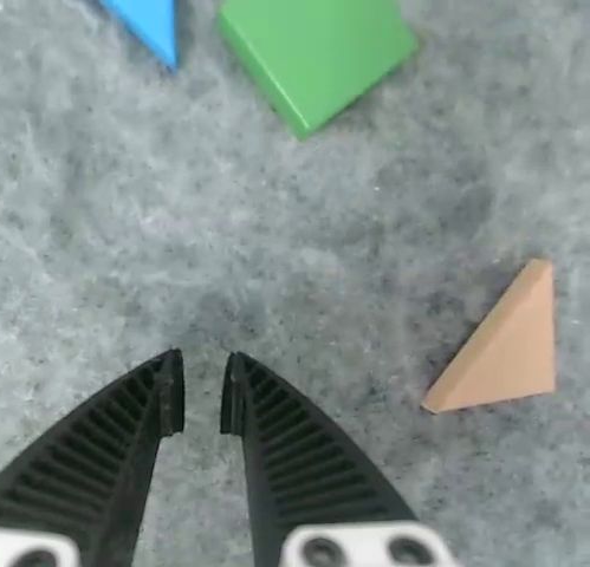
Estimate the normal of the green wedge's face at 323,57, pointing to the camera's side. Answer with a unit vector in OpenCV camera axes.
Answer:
[0.24, 0.08, -0.97]
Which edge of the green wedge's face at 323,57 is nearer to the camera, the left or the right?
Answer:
Left.
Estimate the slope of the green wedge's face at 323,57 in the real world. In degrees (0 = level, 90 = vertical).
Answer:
0 degrees.
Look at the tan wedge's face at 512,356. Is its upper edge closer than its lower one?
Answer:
Yes.
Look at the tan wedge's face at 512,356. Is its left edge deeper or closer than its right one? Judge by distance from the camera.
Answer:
Closer.
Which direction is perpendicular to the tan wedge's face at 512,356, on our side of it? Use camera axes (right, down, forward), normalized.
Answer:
[0.25, 0.11, -0.96]
